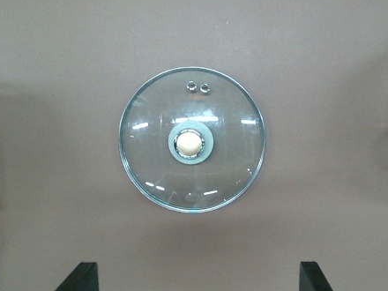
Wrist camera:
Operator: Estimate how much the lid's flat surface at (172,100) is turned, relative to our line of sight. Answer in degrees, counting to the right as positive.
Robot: -7
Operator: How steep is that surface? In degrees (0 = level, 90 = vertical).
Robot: 0°.
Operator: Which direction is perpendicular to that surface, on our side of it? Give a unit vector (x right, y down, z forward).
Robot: [-0.06, 0.12, -0.99]
